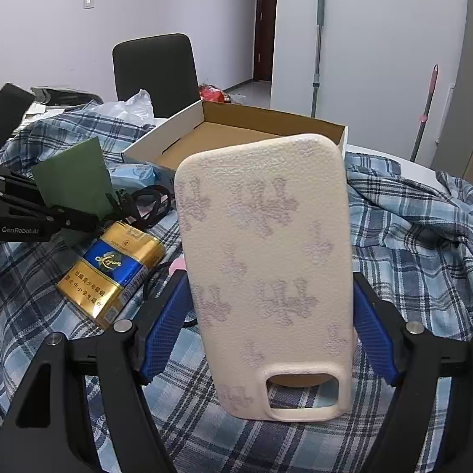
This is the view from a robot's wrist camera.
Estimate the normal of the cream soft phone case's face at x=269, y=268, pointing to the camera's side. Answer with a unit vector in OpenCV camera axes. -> x=-0.28, y=0.14, z=-0.95
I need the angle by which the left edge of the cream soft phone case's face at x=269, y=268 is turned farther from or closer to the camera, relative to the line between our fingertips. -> 10° farther
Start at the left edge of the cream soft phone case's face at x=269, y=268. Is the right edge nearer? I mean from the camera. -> yes
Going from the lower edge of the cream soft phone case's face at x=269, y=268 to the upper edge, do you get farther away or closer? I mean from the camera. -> closer
